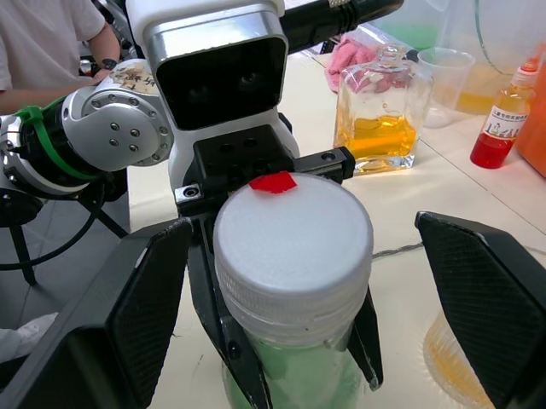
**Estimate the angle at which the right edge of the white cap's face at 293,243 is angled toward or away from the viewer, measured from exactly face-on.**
Toward by 1°.

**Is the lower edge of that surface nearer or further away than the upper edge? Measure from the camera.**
Nearer.

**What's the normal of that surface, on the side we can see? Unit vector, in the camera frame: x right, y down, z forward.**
x=-0.05, y=-0.70, z=-0.71

